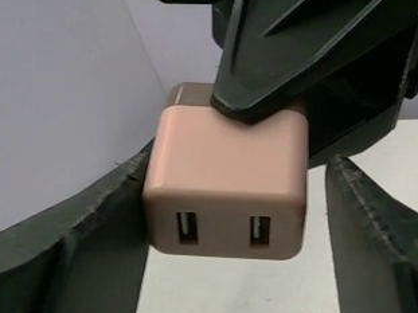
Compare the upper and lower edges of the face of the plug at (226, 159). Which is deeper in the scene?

Upper

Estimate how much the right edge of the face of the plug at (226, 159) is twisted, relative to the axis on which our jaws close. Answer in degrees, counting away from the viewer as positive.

1

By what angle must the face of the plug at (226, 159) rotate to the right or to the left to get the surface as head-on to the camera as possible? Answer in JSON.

{"turn": "right", "degrees": 2}

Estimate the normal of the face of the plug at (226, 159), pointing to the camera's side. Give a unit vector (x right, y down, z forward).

[-0.05, -0.63, -0.78]

